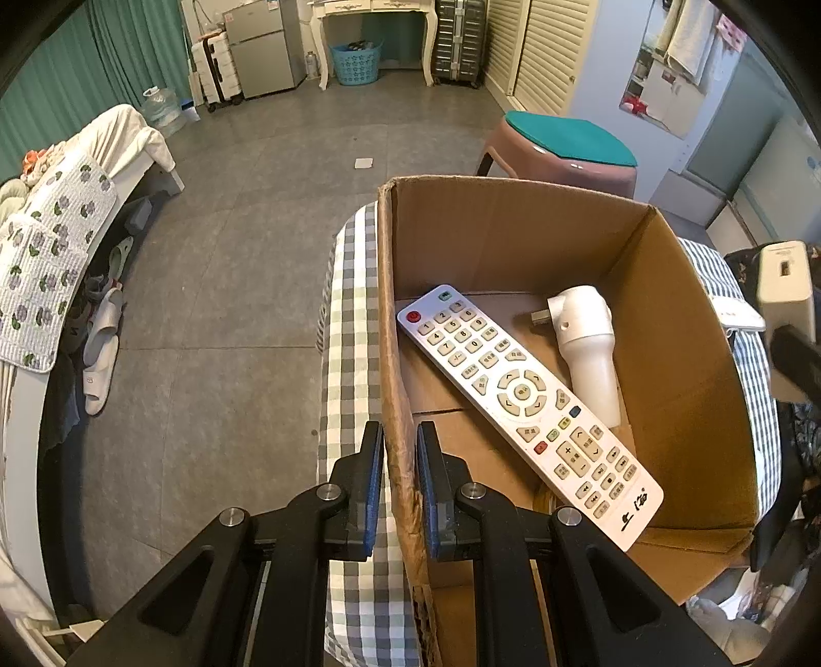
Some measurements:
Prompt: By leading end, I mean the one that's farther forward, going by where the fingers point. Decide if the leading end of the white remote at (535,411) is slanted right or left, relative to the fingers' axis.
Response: left

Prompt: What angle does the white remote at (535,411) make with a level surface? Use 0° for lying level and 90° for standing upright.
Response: 12 deg

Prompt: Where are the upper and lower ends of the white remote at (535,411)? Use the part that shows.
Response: (414,295) and (645,532)

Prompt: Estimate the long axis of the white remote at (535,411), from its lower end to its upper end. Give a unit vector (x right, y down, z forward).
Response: (-0.60, -0.61, 0.51)

